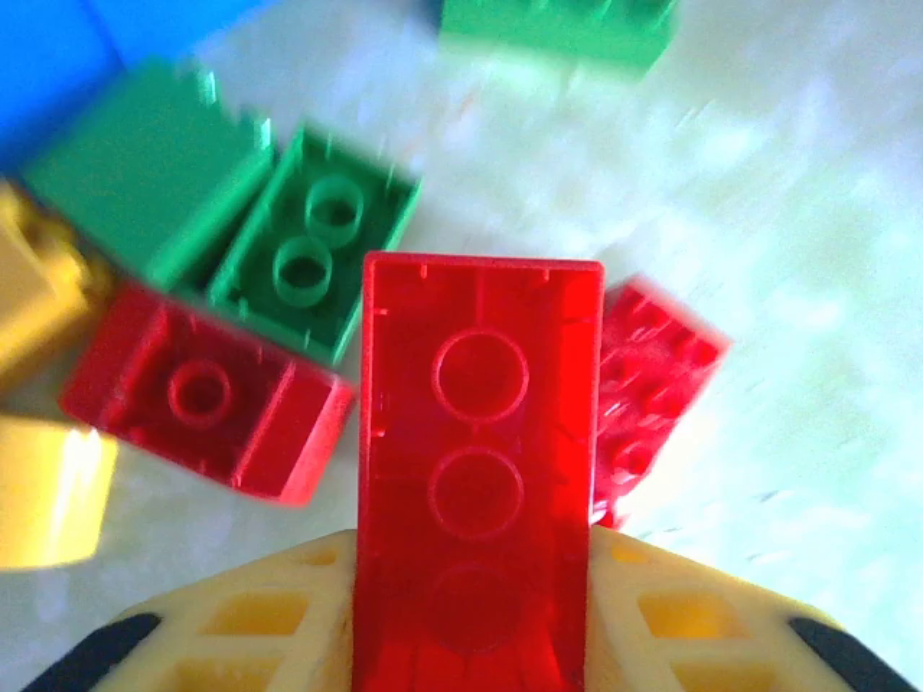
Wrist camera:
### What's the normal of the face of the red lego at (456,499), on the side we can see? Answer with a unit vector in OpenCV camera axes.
[0.01, 0.02, -1.00]

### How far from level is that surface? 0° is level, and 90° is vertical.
9 degrees

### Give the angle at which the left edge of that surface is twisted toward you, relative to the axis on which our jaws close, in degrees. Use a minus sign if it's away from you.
2

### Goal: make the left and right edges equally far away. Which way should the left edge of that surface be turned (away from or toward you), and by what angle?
0 degrees

